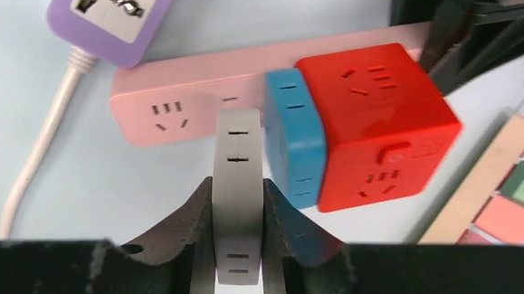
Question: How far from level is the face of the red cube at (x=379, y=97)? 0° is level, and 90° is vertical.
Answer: 62°

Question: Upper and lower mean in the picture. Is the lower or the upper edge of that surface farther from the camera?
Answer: upper

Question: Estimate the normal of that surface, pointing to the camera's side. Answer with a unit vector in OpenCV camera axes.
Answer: [0.01, -0.56, -0.83]

